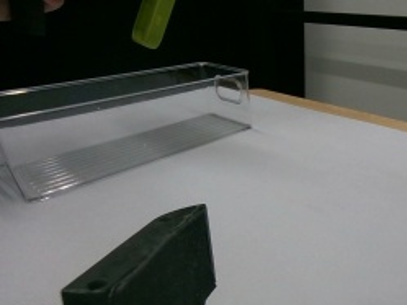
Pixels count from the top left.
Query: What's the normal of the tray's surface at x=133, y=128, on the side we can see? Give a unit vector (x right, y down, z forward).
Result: (0.55, 0.28, -0.79)
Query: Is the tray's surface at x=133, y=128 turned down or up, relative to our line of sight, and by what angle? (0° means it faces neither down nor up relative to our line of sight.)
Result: down by 15°
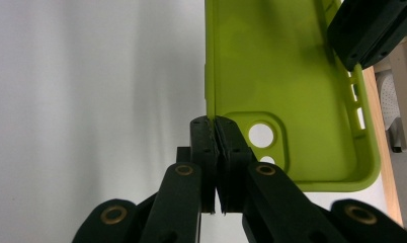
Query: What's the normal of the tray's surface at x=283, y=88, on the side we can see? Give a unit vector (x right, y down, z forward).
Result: (-0.03, -0.25, -0.97)
